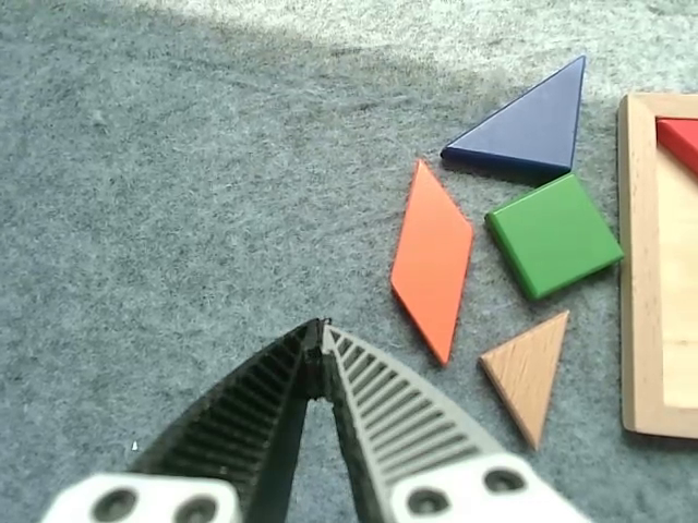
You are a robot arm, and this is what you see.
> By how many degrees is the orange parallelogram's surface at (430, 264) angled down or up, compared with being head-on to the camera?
11° up
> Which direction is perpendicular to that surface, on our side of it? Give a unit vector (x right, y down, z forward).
[-0.09, -0.19, -0.98]
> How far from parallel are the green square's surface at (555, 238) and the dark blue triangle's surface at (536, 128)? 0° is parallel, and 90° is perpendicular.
0°
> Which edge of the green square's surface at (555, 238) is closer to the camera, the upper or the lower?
lower
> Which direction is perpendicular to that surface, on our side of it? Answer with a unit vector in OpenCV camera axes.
[-0.08, -0.19, -0.98]
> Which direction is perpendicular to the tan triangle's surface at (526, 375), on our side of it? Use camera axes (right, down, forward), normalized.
[-0.07, -0.20, -0.98]
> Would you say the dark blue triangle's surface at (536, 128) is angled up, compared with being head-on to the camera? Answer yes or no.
yes
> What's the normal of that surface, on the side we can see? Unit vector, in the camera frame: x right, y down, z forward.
[-0.07, -0.19, -0.98]
